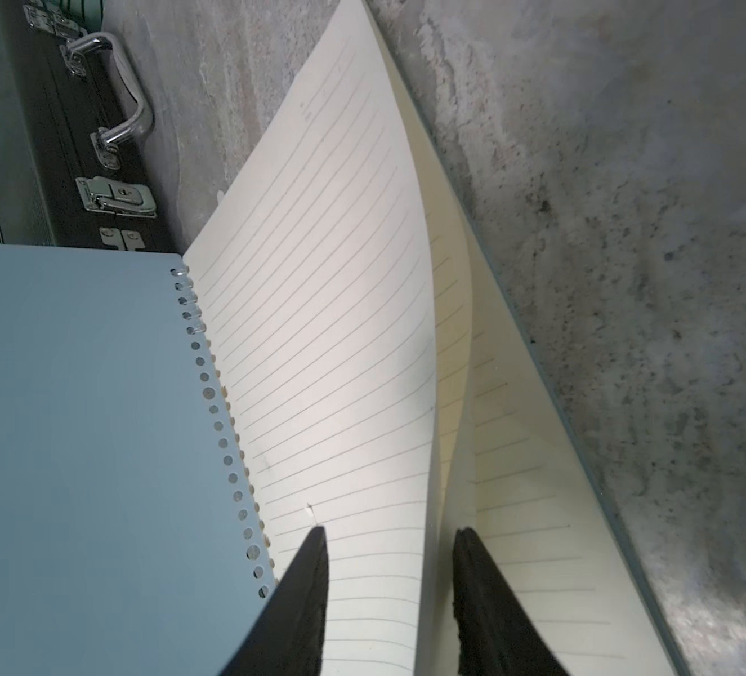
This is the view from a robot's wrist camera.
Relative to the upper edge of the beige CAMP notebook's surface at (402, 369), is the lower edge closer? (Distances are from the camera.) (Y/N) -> N
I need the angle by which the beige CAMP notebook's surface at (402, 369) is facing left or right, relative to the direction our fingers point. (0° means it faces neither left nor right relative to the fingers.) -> Left by 41°.
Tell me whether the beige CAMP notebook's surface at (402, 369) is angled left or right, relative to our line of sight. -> Left.
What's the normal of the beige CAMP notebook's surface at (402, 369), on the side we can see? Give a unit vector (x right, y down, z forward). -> (-0.66, 0.08, -0.75)
